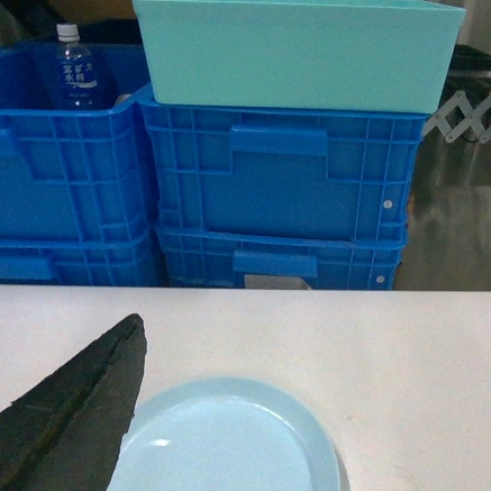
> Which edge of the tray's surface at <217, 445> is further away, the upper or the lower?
upper
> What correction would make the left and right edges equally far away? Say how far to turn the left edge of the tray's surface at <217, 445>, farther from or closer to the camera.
turn it closer to the camera by 6 degrees
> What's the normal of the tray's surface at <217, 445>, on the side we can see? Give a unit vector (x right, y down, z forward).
x=-0.04, y=-0.86, z=-0.51
